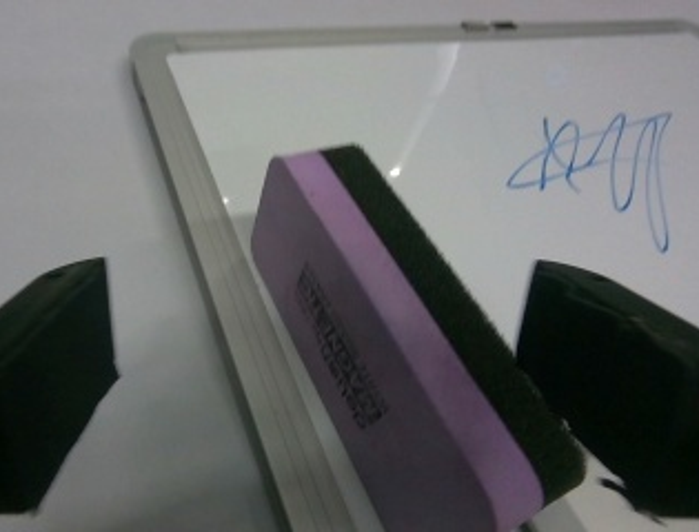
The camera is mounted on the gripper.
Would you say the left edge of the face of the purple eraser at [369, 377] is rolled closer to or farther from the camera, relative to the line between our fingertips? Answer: farther from the camera
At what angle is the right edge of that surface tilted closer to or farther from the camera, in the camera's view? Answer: closer to the camera by 57°
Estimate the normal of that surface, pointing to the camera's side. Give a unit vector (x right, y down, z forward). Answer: (-0.81, 0.20, -0.55)
